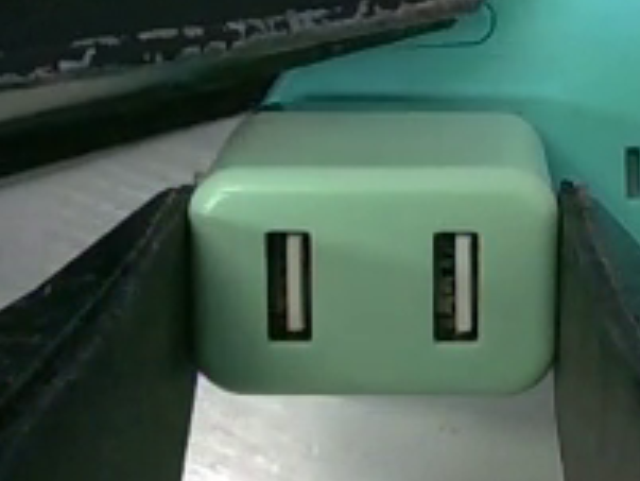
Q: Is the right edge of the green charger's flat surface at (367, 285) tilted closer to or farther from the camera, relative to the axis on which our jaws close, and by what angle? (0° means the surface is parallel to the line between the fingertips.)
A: closer to the camera by 1°
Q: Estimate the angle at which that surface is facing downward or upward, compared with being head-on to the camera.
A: downward by 14°
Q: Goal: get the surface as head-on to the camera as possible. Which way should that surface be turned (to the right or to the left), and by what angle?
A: turn it to the right by 4°
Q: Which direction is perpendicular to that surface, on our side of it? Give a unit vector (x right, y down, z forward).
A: [-0.11, 0.21, -0.97]
